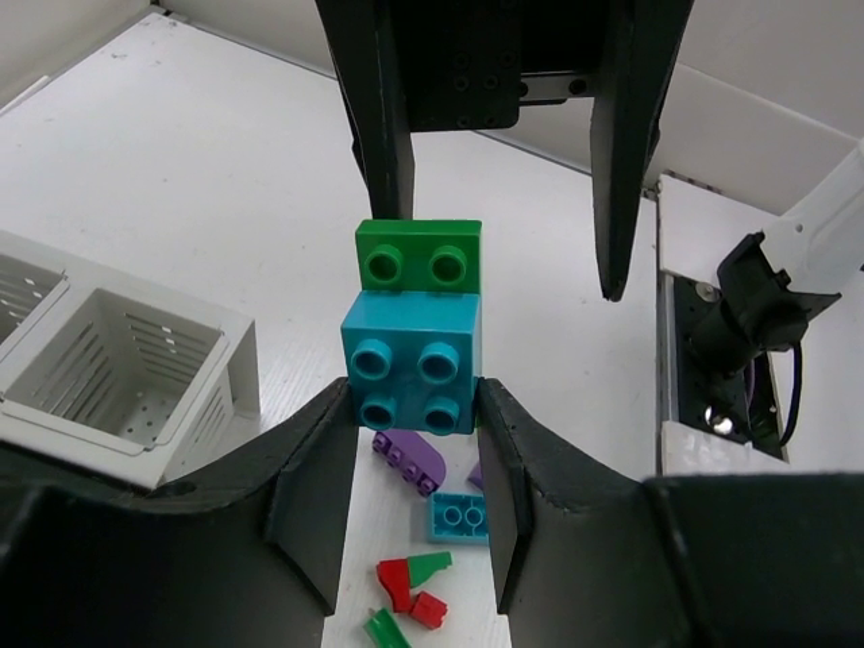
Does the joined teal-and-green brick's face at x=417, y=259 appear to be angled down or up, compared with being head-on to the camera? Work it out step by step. Normal (right, down, forward): (-0.19, 0.38, -0.91)
Result: Down
